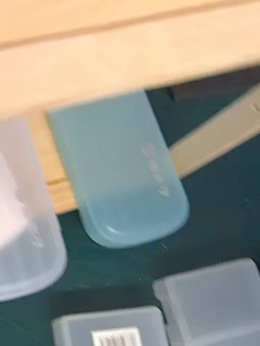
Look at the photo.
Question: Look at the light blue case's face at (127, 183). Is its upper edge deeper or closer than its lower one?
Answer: deeper

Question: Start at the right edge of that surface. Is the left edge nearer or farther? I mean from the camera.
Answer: nearer

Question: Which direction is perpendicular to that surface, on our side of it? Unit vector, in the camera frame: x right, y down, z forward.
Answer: (0.46, -0.23, -0.86)

